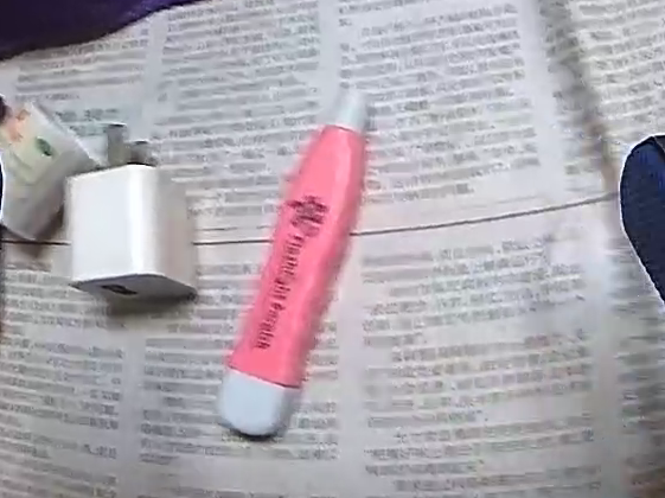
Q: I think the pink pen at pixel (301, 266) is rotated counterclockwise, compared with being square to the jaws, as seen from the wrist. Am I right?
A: no
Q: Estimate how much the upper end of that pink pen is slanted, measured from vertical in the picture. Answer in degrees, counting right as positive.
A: 18
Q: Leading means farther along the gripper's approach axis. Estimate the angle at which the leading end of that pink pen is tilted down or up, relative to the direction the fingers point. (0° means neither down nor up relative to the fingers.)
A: up by 44°
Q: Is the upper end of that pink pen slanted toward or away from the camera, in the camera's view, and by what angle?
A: away by 5°
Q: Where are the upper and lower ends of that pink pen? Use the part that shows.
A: (355, 93) and (243, 436)
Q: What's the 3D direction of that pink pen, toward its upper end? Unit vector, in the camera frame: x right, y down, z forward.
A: x=0.29, y=-0.95, z=0.11
